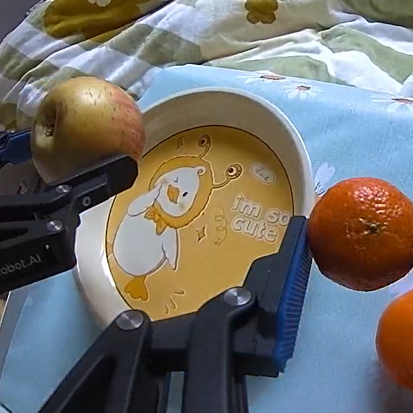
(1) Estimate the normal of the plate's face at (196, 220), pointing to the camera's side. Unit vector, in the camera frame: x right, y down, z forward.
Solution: (-0.45, -0.39, -0.81)
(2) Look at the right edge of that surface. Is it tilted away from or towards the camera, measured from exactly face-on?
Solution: Towards the camera.
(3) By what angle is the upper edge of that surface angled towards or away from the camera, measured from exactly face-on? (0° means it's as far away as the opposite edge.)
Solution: 24 degrees away from the camera.
